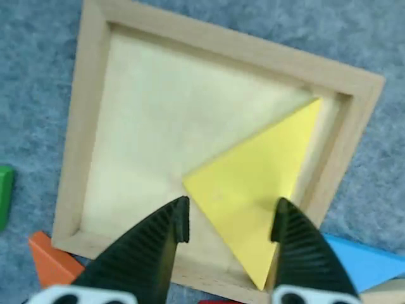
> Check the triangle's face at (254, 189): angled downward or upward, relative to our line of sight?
Down
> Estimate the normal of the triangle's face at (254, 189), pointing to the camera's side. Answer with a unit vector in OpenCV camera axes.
x=-0.14, y=0.25, z=-0.96
